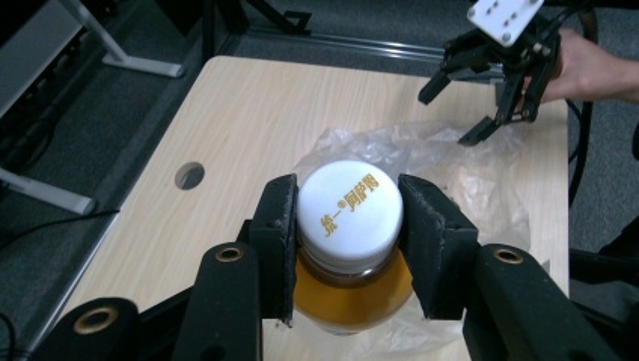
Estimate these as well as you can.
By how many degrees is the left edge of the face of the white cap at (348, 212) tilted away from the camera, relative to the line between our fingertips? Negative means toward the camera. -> 2
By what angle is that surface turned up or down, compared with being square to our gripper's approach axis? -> 40° up
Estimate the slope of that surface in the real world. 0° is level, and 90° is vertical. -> 8°
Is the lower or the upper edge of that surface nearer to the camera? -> the lower edge
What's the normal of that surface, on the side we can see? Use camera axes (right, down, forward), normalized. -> [-0.04, -0.38, -0.93]
